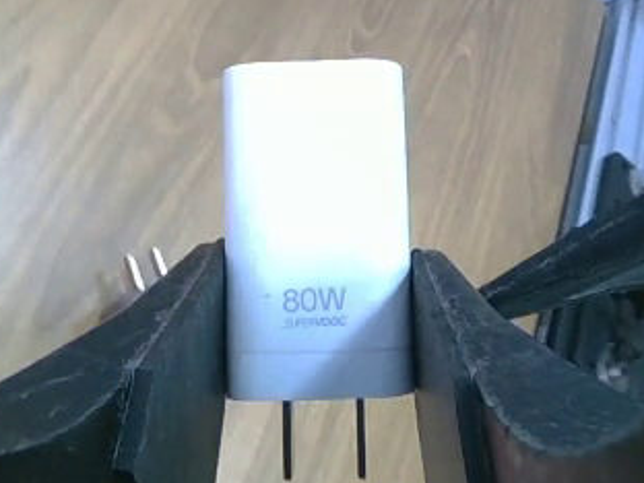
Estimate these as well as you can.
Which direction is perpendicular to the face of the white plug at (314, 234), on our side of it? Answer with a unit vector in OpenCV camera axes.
x=-0.02, y=-0.07, z=-1.00
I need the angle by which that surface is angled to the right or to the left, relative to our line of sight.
2° left
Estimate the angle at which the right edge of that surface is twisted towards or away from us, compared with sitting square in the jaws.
2° away
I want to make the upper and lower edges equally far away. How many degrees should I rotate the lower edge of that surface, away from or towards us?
turn it 4° away from us
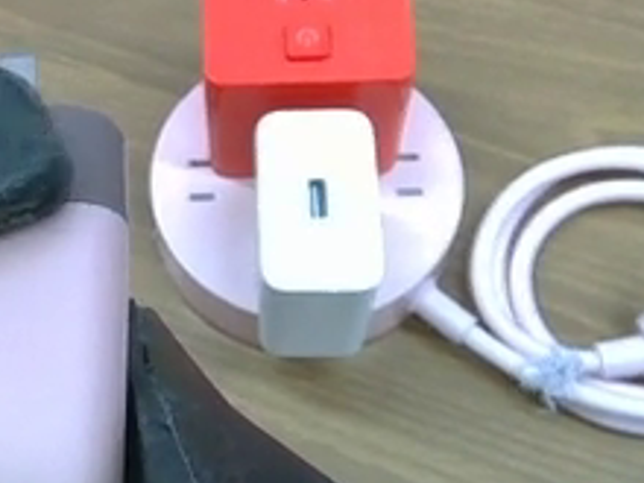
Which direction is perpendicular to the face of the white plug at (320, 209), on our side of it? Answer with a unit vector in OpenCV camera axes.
x=0.06, y=-0.40, z=-0.91
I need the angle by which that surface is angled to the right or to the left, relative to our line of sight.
4° right
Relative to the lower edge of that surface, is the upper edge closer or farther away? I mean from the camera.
farther away
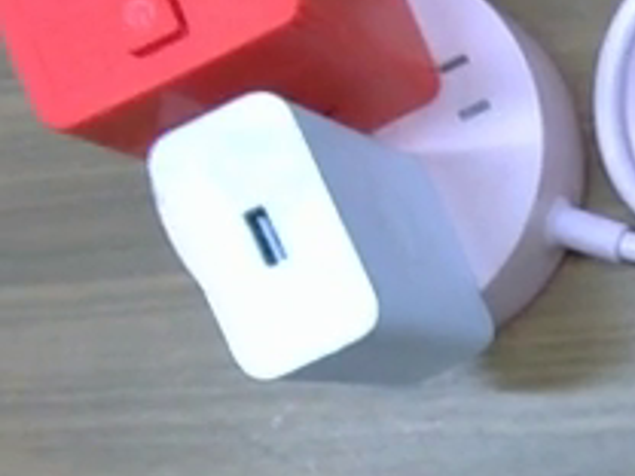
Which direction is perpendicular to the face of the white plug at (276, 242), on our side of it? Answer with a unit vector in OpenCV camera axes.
x=-0.49, y=-0.13, z=-0.86
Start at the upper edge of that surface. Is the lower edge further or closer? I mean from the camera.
closer
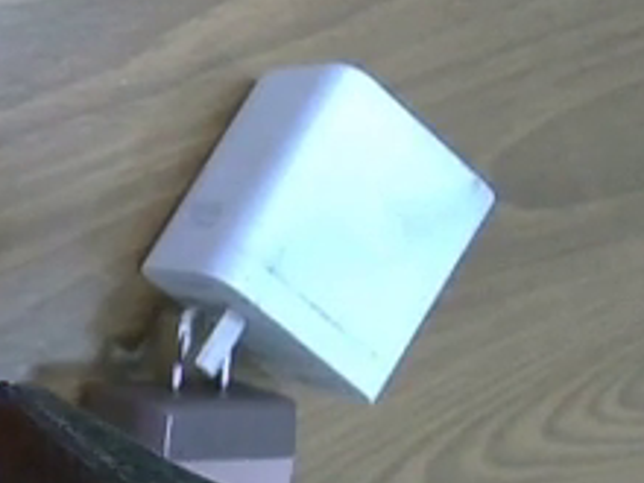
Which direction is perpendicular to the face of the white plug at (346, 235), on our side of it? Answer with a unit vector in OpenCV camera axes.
x=0.66, y=0.05, z=-0.75
